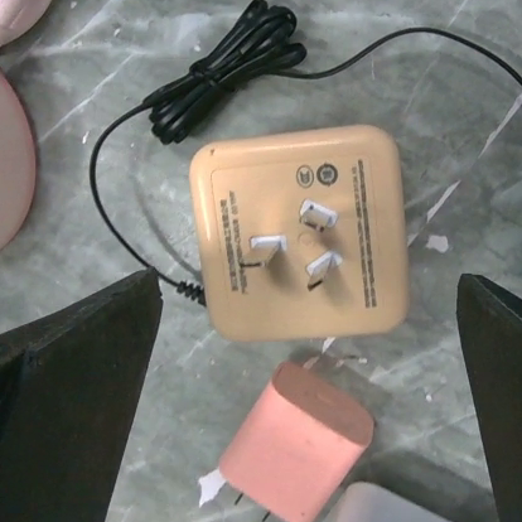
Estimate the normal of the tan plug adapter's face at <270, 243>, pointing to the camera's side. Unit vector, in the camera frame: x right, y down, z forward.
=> x=-0.20, y=0.23, z=-0.95
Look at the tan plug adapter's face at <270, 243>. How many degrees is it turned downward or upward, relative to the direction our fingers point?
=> 41 deg up
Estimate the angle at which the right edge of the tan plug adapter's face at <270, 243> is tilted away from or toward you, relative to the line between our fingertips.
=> 4 deg toward
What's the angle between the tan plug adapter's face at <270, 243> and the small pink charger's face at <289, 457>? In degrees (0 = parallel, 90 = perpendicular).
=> 6 deg
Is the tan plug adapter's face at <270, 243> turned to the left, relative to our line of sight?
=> yes
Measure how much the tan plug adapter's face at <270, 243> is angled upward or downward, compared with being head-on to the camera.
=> 12 deg down
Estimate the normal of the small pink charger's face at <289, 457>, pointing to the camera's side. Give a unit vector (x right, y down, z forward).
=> x=-0.29, y=0.22, z=-0.93
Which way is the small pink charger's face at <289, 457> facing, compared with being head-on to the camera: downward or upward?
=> down
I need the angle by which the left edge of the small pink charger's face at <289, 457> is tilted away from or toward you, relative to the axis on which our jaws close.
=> 10 deg away
